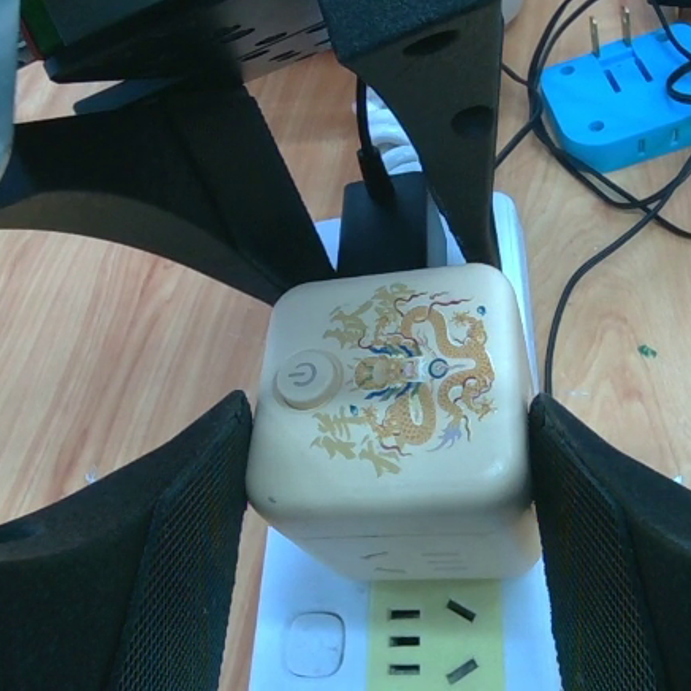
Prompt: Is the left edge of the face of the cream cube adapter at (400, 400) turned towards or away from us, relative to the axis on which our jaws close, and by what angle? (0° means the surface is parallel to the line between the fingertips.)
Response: 13° away.

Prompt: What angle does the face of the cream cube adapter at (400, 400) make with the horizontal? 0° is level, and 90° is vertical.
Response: 3°.

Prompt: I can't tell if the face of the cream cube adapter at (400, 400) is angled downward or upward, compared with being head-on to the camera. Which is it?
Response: Up.

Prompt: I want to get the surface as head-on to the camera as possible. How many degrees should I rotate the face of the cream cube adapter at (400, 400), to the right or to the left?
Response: Turn it 15° right.

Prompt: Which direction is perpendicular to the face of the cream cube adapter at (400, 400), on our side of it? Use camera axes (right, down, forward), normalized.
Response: x=-0.29, y=-0.52, z=-0.81

